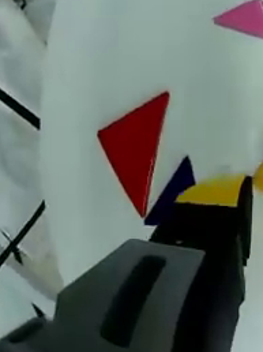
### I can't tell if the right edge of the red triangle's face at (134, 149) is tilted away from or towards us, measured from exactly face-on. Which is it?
Towards.

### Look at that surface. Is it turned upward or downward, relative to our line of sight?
Down.

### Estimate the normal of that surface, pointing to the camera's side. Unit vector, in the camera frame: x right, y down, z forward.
x=-0.50, y=0.26, z=-0.82

